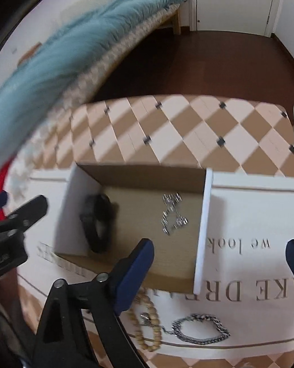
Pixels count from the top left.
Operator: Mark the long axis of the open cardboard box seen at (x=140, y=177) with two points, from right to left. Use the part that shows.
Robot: (x=205, y=184) and (x=78, y=171)
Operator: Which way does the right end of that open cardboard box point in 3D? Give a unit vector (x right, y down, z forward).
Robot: (0.95, 0.10, -0.29)
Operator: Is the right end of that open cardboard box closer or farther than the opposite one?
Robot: Closer.
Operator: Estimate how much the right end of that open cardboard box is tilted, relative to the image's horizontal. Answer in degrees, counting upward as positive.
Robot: -6
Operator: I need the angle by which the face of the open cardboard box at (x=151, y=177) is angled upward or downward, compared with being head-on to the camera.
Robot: Down by 65 deg.
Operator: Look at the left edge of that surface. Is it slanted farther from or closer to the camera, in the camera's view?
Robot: Farther.
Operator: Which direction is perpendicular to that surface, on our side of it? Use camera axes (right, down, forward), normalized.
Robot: (-0.21, 0.90, -0.37)
